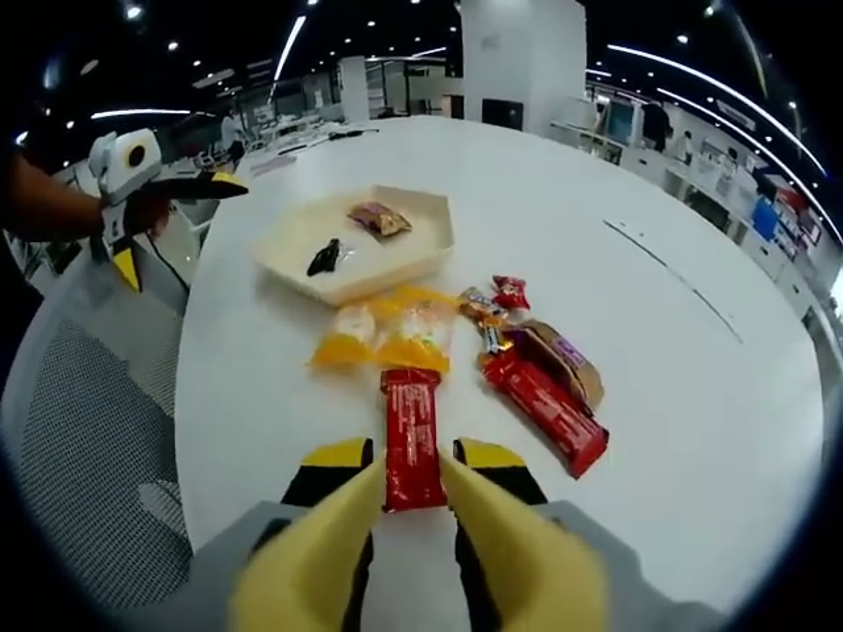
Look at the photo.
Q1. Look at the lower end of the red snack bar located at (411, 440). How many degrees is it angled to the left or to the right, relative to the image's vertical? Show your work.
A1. Ends: lower (417, 510); upper (406, 369)
Result: 4° to the right.

